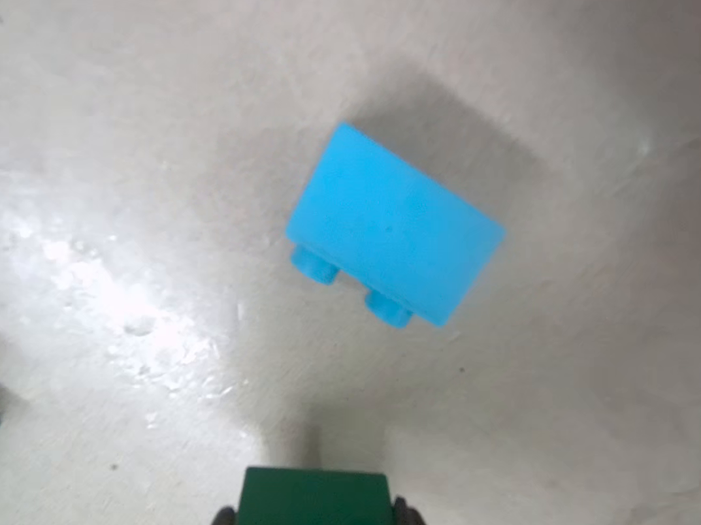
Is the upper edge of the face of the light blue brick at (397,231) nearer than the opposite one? yes
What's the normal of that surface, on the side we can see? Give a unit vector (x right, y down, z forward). (0.06, 0.22, -0.97)
